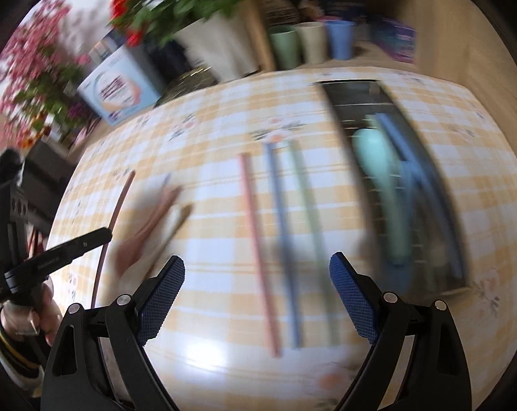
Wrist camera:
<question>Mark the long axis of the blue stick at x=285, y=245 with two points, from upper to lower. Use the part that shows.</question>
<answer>x=267, y=142 and x=298, y=347</answer>
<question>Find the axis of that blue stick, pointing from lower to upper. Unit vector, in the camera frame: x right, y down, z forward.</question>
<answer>x=-0.09, y=-0.87, z=0.49</answer>
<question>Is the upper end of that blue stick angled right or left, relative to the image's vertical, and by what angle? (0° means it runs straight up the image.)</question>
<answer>Left by 8 degrees.</answer>
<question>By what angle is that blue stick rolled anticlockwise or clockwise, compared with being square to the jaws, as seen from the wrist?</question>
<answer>Anticlockwise by 7 degrees.</answer>
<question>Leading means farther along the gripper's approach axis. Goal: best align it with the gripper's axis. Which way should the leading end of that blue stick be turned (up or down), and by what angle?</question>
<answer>Turn it down by 46 degrees.</answer>
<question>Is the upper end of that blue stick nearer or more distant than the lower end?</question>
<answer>More distant.</answer>
